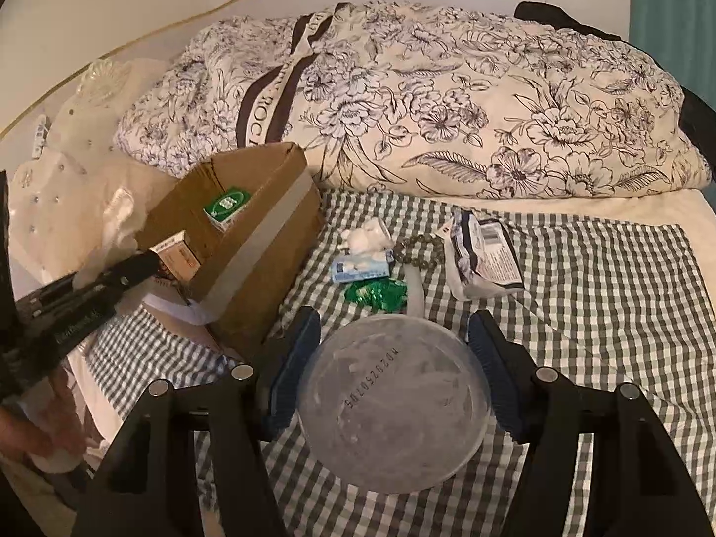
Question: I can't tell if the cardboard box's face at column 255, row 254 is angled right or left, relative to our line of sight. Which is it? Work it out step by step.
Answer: Normal (right, down, forward): [0.93, 0.05, -0.37]
Result: right

